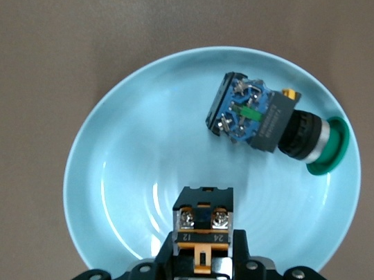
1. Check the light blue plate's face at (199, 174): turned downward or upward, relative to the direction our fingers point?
Down.
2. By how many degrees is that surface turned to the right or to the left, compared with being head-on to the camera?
4 degrees right.
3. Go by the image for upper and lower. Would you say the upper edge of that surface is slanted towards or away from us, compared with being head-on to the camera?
Towards.
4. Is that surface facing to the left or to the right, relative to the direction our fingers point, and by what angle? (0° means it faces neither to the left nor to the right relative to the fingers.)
9 degrees right.
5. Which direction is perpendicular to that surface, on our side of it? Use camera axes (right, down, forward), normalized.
[0.02, 0.28, -0.96]
